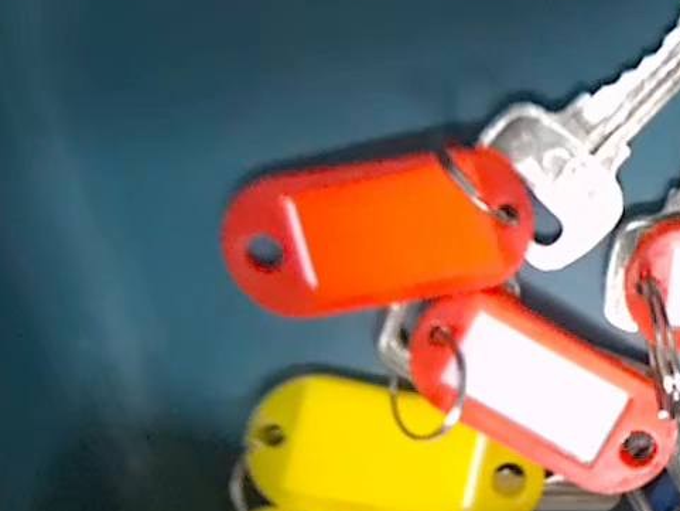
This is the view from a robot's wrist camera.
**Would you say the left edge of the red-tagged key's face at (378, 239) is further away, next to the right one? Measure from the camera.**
Yes.

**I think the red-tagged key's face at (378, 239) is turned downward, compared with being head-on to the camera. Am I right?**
Yes.

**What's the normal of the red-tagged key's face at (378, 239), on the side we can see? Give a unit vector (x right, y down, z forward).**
[-0.25, 0.26, -0.93]

